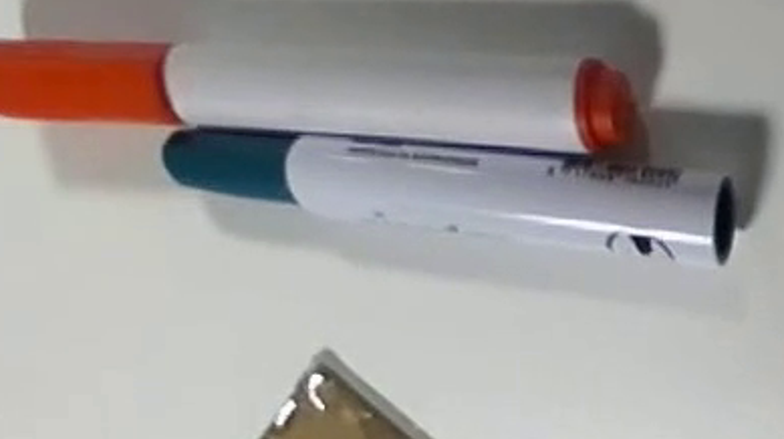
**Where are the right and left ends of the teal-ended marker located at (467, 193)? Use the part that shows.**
(735, 225) and (163, 157)

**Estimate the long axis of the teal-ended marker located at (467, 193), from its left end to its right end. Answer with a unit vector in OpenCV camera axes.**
x=0.87, y=0.06, z=-0.49

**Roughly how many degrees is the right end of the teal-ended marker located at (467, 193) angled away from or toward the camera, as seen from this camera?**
28 degrees toward the camera.

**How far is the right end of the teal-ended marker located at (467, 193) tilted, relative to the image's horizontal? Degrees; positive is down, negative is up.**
7

